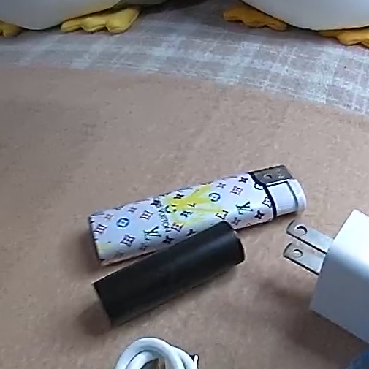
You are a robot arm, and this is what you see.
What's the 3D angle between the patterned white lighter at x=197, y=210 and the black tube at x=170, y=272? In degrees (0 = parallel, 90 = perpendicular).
12°
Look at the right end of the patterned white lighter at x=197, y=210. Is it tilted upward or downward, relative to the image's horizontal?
up
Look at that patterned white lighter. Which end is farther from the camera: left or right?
right
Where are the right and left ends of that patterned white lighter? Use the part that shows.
x=301, y=182 and x=93, y=241
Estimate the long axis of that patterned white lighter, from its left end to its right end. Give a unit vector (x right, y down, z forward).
x=0.95, y=-0.27, z=0.15
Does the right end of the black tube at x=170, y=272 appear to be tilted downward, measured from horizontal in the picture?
nope
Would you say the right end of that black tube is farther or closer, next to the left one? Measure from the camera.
farther
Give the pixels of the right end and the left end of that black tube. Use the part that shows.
x=239, y=238 and x=102, y=307
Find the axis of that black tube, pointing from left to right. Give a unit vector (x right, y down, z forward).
x=0.87, y=-0.41, z=0.28
